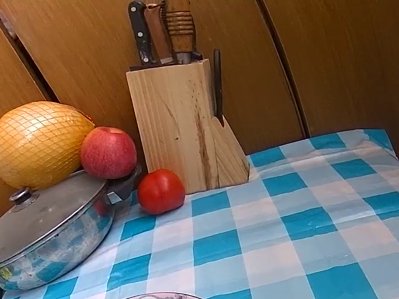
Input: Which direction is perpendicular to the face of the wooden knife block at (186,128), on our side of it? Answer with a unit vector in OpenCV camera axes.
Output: (-0.16, 0.35, -0.92)
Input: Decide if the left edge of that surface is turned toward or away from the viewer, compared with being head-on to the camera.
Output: Away.
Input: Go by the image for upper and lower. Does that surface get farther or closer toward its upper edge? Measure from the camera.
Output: Closer.
